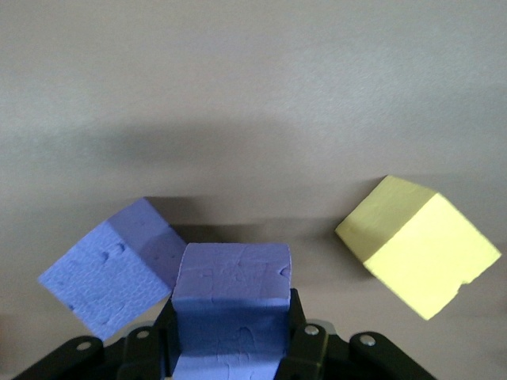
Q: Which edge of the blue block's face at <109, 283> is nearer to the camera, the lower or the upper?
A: Upper
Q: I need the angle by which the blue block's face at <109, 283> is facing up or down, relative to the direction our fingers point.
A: 5° down
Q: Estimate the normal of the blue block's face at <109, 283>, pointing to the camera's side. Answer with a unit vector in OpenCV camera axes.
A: (0.00, 0.20, -0.98)
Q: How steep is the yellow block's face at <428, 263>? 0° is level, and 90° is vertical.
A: 2°
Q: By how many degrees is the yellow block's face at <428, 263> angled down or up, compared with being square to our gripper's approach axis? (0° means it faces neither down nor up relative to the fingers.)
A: 4° down
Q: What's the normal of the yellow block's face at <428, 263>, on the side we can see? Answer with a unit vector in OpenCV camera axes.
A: (-0.01, 0.18, -0.98)
